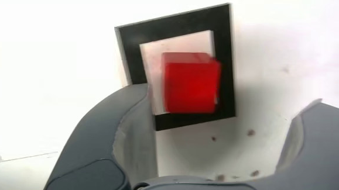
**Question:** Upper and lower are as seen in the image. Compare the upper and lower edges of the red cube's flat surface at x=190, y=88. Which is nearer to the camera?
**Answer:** The upper edge.

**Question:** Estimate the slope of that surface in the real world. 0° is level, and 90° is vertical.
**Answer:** 4°.

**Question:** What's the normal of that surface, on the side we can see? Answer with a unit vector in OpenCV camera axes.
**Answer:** (0.03, 0.37, -0.93)

